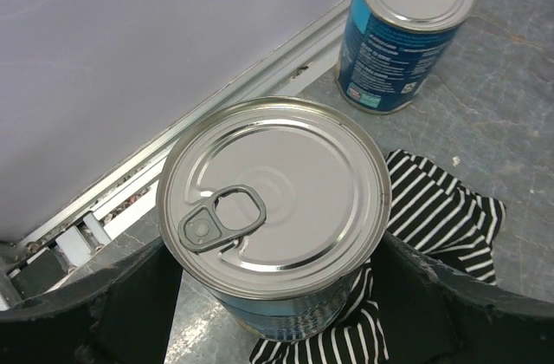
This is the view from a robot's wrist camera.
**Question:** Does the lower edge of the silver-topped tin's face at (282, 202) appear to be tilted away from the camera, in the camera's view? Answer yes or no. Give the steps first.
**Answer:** Normal (right, down, forward): x=-0.06, y=-0.43, z=-0.90
Result: no

